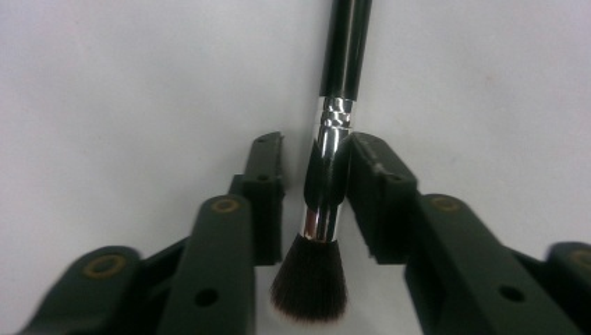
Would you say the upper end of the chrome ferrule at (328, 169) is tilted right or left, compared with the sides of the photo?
right
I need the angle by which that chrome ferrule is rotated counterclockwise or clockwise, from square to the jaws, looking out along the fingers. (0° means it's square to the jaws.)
clockwise by 8°
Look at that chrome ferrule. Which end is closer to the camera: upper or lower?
upper
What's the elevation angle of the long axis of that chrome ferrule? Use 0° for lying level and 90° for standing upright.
1°
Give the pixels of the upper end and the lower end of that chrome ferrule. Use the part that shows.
(339, 98) and (316, 240)
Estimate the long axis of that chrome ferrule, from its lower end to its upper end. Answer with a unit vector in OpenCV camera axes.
[0.14, -0.98, -0.14]
